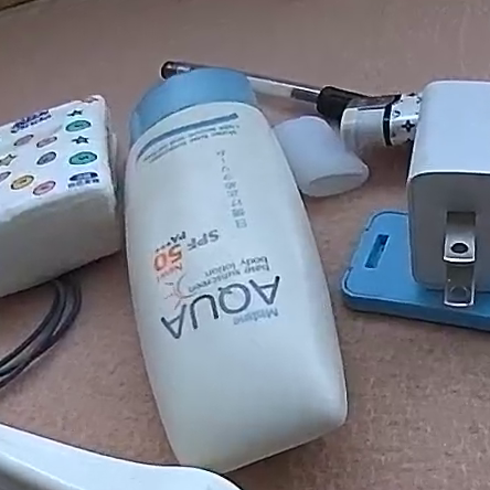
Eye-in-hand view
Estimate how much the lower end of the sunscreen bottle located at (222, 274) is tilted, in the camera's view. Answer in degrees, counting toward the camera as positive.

47

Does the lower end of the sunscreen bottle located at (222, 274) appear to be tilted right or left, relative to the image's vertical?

right

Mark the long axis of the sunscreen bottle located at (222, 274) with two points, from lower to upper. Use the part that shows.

(262, 462) and (190, 87)

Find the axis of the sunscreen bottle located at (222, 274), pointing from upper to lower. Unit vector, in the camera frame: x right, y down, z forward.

(0.16, 0.69, -0.70)

